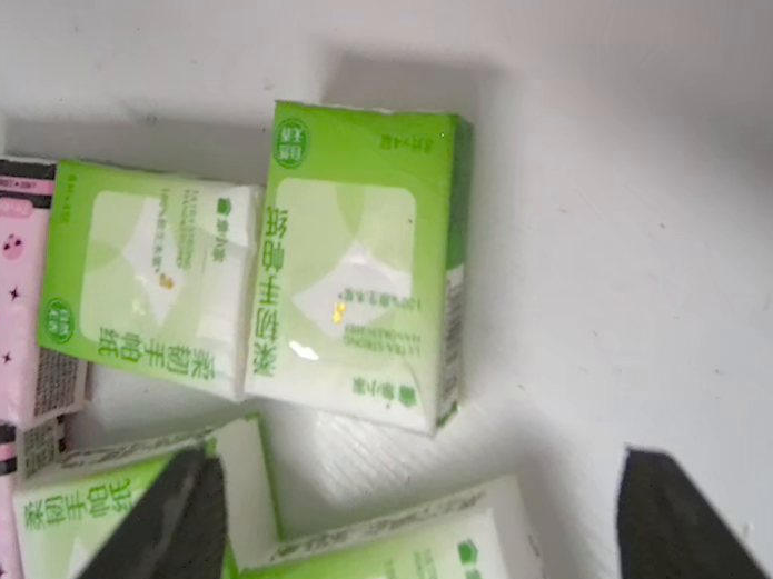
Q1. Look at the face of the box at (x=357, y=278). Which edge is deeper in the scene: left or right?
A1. The left edge

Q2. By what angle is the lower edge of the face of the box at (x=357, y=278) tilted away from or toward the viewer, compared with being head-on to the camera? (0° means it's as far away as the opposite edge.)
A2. Away from the viewer by 7 degrees

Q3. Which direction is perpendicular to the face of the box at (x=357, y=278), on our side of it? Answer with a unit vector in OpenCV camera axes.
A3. [-0.37, 0.13, -0.92]

